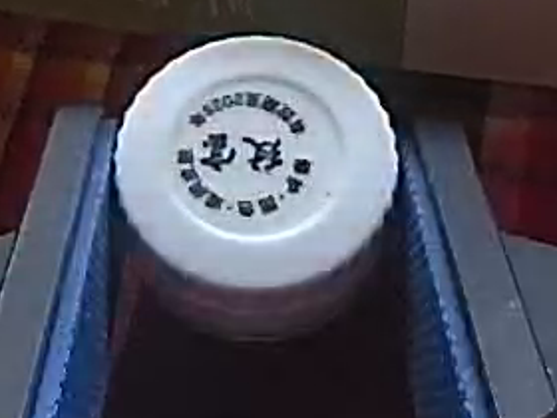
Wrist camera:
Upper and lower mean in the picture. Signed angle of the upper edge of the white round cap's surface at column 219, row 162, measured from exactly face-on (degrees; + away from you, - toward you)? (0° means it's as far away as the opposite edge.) 23
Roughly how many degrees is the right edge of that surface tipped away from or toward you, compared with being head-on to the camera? 3 degrees toward me
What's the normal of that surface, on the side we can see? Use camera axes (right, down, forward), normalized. [-0.01, -0.35, -0.94]
